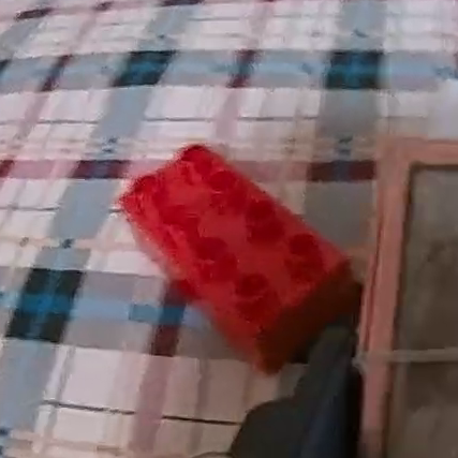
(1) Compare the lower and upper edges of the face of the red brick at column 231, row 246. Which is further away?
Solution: The upper edge.
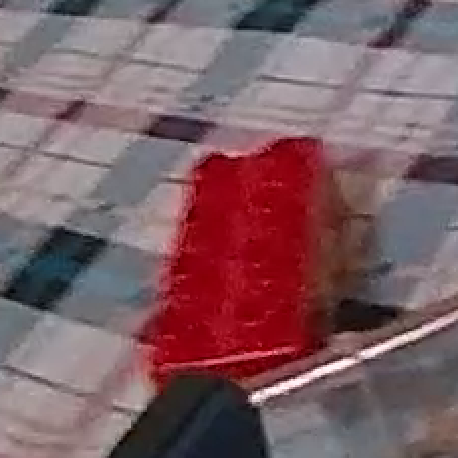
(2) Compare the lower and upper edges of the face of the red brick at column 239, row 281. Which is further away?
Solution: The upper edge.
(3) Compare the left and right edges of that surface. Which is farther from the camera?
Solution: The left edge.
